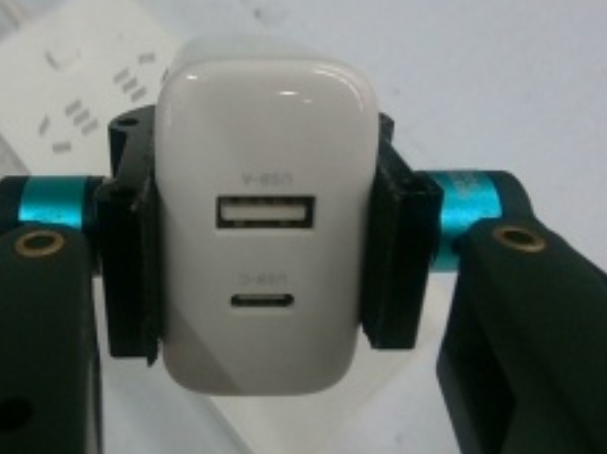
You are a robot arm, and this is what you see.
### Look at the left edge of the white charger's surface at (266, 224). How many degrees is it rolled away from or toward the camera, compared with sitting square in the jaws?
2 degrees away.

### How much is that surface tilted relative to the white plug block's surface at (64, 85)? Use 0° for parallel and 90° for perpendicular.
42 degrees.

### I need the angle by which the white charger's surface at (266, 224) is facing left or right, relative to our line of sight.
5 degrees right.

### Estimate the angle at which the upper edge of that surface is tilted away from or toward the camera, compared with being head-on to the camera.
20 degrees toward.

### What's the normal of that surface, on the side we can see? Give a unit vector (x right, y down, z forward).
x=0.15, y=0.34, z=-0.93

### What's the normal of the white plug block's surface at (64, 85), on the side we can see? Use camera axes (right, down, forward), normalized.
x=0.12, y=-0.39, z=-0.92

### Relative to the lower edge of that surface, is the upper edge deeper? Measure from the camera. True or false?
True.

